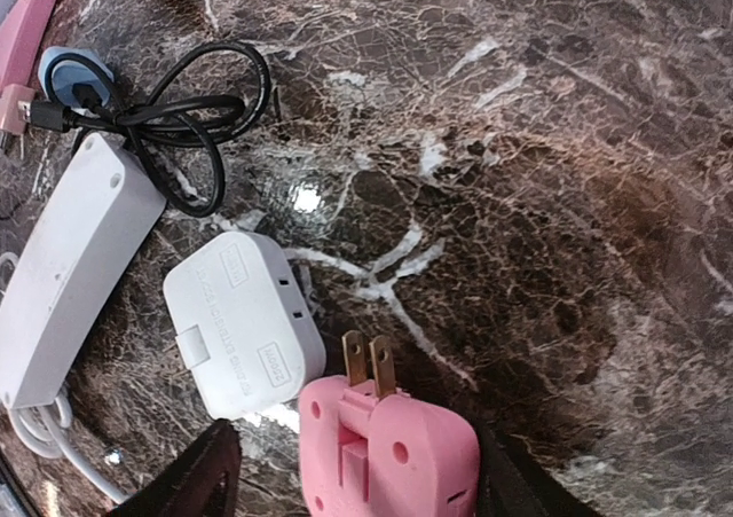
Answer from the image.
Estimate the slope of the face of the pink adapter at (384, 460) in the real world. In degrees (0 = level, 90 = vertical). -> 28 degrees
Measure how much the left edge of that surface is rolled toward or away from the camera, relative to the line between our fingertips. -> 48 degrees away
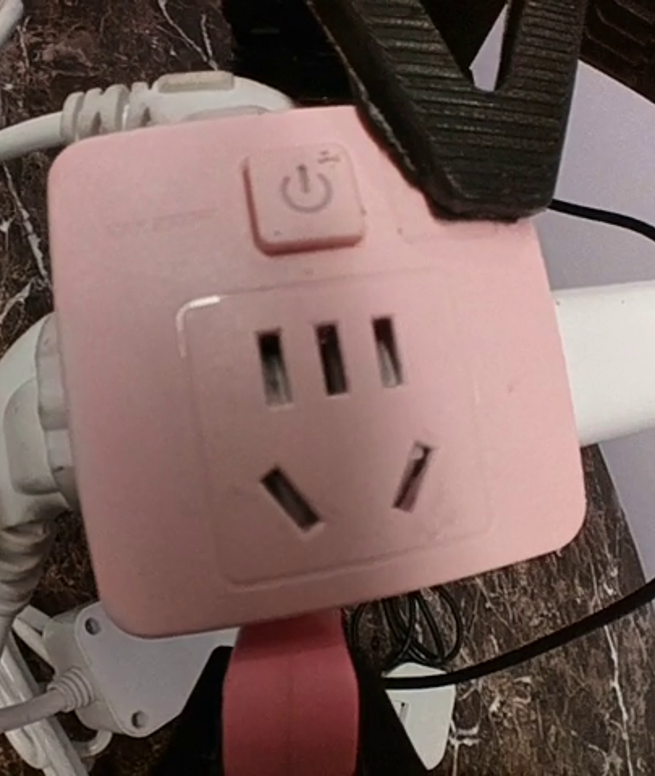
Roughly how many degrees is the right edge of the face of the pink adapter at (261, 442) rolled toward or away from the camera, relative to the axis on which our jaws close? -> 5 degrees away
